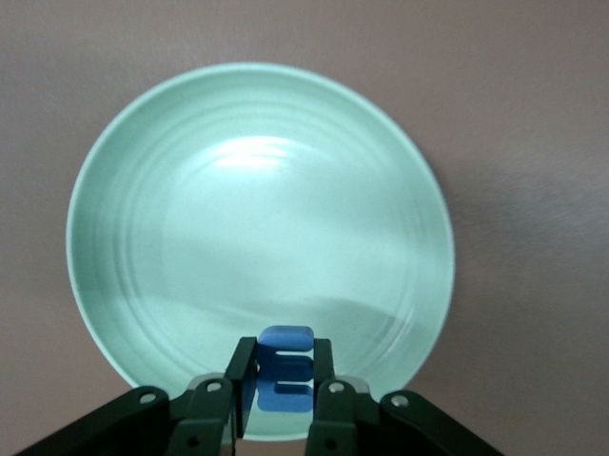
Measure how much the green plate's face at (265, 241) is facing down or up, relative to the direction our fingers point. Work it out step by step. Normal (right, down, forward): x=-0.10, y=0.21, z=-0.97
Fingers: x=0.01, y=-0.08, z=1.00
Result: 7 degrees down
